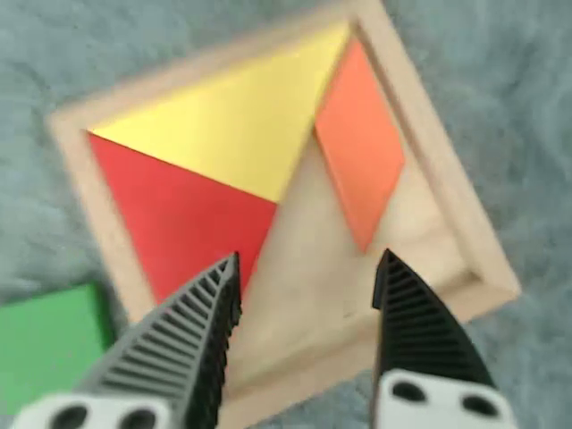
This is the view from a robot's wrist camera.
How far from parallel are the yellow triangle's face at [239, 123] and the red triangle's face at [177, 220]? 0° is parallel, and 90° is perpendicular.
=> 0 deg
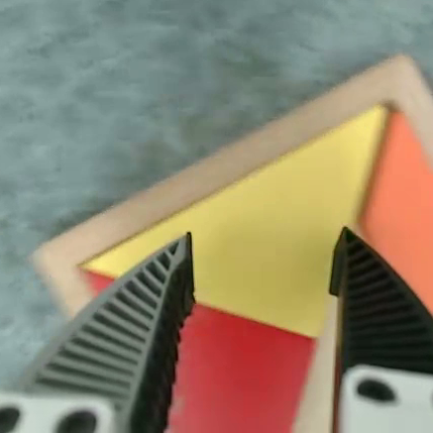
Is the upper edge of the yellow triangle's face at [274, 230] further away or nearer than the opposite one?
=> Nearer
